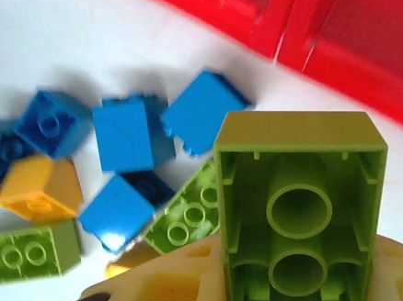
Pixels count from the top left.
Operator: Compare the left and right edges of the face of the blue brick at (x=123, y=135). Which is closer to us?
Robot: Right
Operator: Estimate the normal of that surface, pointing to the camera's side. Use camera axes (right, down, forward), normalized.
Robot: (-0.32, 0.15, -0.93)
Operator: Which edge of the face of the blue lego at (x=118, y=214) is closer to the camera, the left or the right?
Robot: Right
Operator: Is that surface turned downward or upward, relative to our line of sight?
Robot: Down
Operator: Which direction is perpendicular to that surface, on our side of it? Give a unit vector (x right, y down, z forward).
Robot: (-0.32, 0.14, -0.94)
